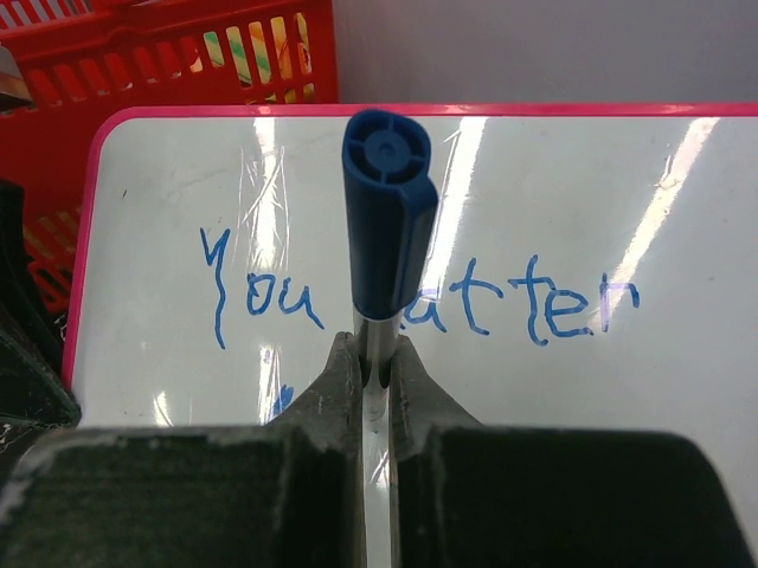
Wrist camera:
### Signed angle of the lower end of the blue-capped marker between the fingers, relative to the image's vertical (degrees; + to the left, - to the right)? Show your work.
Ends: lower x=373, y=419; upper x=395, y=111
Result: 4

